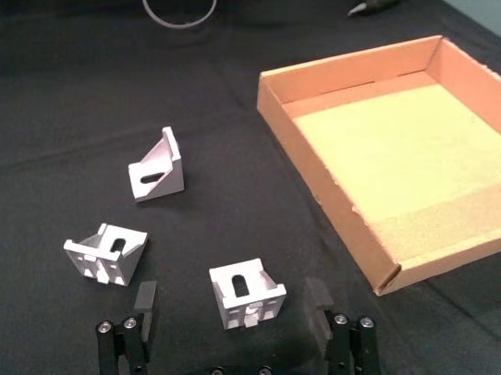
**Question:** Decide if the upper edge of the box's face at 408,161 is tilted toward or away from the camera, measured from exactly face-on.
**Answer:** Away.

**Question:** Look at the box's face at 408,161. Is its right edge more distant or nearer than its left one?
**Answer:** More distant.

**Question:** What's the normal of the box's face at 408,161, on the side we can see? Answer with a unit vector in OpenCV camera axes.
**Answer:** [0.10, -0.60, -0.80]

